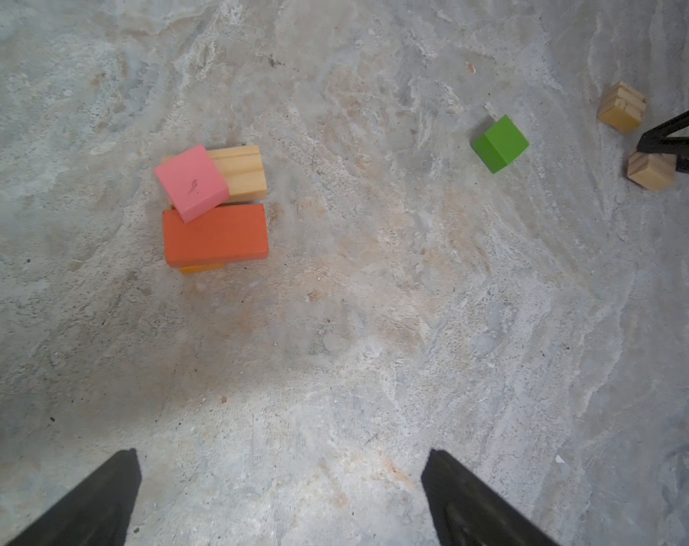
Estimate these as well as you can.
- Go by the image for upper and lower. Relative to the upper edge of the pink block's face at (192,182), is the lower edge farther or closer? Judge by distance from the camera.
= closer
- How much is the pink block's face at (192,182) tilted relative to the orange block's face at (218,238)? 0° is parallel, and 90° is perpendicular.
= 1 deg
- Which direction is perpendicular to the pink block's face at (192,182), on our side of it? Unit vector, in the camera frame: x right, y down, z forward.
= x=0.34, y=-0.20, z=-0.92
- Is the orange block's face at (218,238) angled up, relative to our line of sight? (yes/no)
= yes
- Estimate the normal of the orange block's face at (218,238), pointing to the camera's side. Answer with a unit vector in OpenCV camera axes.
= x=0.33, y=-0.18, z=-0.92
